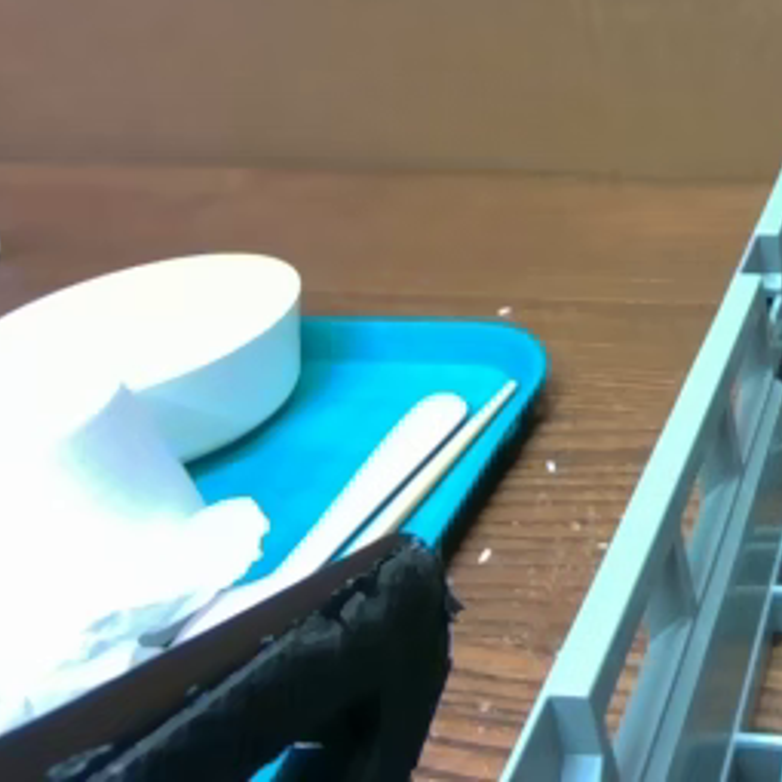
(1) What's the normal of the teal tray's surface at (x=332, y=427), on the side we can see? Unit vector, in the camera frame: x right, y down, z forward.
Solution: (-0.29, -0.81, -0.50)
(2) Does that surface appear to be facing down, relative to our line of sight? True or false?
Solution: False.
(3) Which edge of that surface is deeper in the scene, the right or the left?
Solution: Left.
